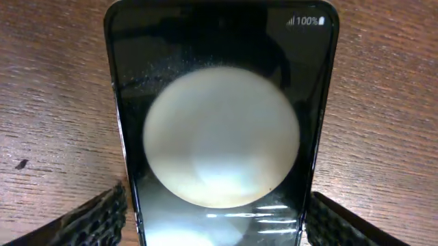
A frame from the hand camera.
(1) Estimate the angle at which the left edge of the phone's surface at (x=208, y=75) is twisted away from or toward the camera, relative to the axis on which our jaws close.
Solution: Toward by 1 deg.
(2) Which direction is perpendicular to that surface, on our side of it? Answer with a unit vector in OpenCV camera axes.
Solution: (0.01, 0.26, -0.97)
